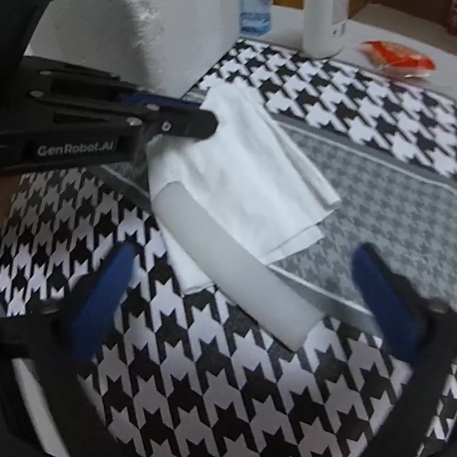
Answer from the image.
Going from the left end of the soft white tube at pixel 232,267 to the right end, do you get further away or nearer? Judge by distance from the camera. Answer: nearer
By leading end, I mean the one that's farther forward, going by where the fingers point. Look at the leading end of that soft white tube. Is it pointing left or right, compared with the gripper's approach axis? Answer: left
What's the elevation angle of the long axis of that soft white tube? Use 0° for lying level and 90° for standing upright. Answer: 2°
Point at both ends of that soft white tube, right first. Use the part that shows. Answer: 309,337 and 159,191
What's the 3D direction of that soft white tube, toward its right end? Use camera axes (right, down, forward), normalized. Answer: x=0.67, y=0.63, z=-0.39
